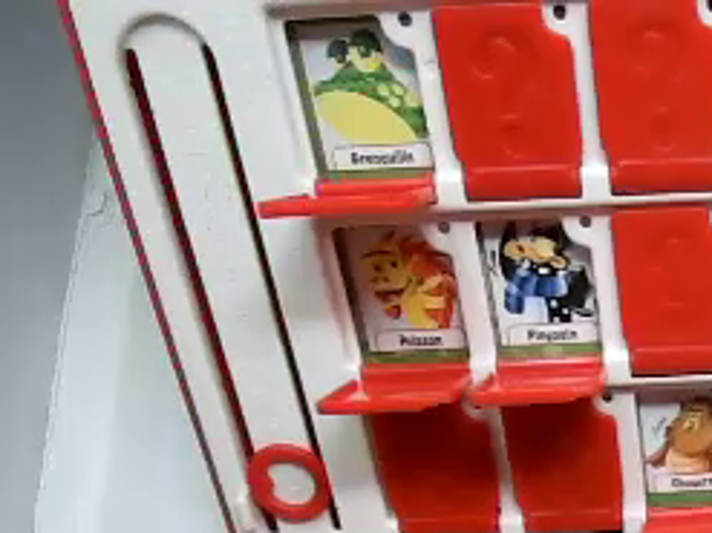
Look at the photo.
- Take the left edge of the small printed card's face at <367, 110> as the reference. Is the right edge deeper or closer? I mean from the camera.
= closer
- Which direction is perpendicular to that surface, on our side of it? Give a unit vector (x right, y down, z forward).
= [-0.33, 0.19, -0.92]
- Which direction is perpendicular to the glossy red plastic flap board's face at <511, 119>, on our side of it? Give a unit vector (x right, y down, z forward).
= [-0.30, 0.15, -0.94]
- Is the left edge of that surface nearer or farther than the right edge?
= farther
